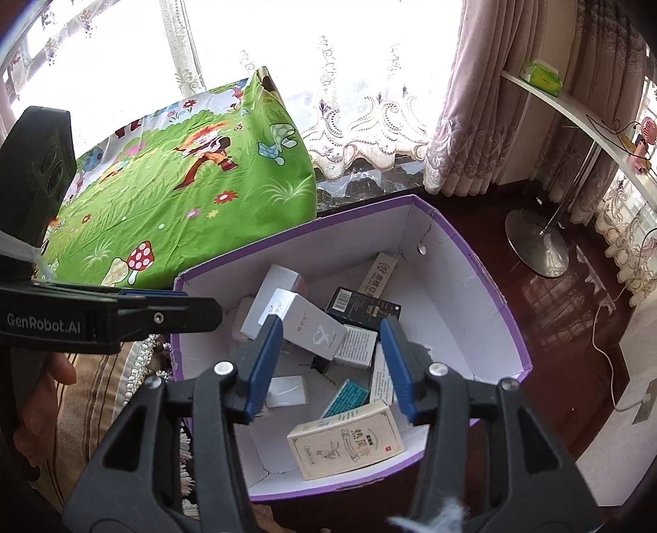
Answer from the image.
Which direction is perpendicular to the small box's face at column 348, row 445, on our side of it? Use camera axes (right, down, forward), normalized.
(-0.07, -0.38, -0.92)
